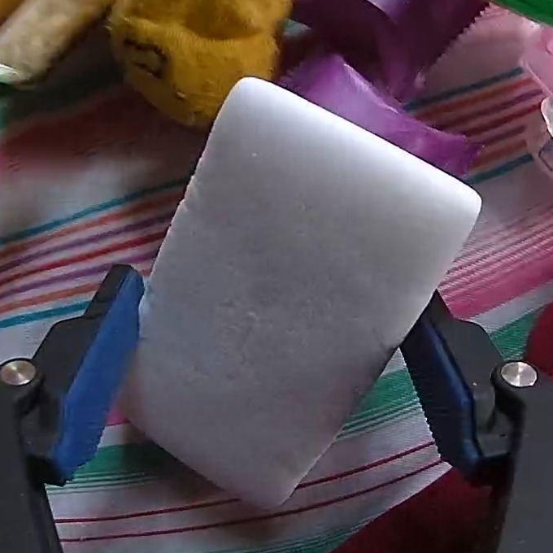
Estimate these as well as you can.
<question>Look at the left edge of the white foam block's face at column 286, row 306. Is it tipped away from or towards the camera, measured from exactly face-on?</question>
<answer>Away from the camera.</answer>
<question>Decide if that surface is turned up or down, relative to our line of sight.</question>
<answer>Down.</answer>
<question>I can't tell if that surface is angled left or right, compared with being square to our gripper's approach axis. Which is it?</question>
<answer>Left.</answer>
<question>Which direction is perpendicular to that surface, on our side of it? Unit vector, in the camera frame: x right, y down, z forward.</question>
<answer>(-0.29, 0.26, -0.92)</answer>
